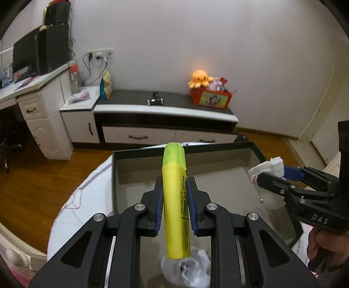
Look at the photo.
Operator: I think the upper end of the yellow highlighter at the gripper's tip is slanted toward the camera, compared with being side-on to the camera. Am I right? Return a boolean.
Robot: False
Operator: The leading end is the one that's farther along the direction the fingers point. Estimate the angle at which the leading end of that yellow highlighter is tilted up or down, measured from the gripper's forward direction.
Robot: Up by 44 deg
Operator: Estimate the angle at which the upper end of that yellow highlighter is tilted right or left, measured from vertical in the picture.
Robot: Left by 3 deg
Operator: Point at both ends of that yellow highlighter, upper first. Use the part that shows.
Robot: (173, 142) and (179, 259)
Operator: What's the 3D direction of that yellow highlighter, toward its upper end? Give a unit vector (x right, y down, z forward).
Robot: [-0.04, -0.86, 0.52]
